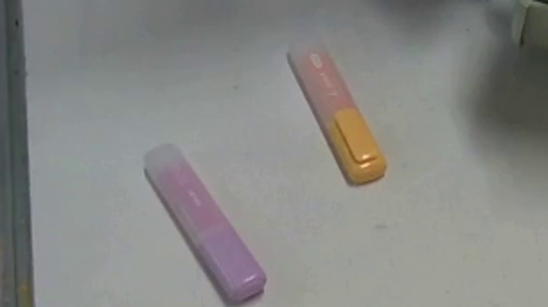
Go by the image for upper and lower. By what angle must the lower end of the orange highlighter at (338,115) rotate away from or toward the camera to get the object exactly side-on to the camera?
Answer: turn it away from the camera by 43°
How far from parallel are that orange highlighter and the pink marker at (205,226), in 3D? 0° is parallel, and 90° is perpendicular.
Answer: 11°
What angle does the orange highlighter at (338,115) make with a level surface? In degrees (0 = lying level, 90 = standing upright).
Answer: 1°
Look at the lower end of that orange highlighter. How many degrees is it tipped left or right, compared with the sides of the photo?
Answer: right by 27°
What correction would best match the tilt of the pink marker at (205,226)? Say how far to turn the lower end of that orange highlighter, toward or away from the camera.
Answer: turn it away from the camera by 3°
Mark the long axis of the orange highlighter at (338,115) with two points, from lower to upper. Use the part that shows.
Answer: (372,182) and (301,44)
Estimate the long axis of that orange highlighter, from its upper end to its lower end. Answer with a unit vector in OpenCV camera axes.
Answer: x=0.30, y=0.67, z=-0.68
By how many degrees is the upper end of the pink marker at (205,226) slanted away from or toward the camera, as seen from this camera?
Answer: away by 40°
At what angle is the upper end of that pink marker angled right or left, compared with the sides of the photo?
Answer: left by 34°
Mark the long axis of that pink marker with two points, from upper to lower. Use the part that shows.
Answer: (153,149) and (253,297)
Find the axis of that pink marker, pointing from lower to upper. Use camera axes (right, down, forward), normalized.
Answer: x=-0.47, y=-0.59, z=0.65
